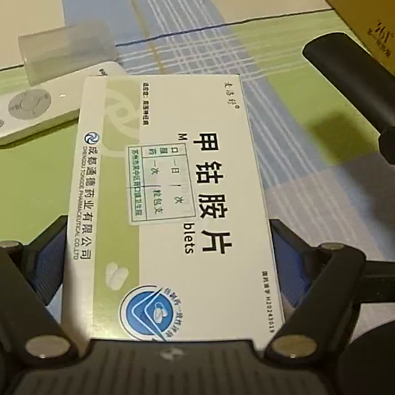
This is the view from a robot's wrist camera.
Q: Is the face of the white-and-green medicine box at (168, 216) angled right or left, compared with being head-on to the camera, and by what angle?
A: 0°
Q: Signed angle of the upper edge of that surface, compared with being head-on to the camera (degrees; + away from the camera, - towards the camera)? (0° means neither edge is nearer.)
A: 26
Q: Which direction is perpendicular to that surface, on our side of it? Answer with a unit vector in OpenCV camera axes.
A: (0.06, -0.49, -0.87)
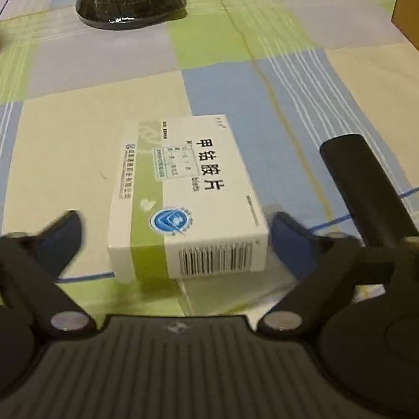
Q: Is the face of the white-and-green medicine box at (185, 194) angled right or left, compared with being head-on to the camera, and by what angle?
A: left by 3°
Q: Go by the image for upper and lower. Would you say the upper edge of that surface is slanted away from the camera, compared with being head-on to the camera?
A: yes
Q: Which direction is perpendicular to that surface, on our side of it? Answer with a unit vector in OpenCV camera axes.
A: (0.01, -0.75, -0.66)
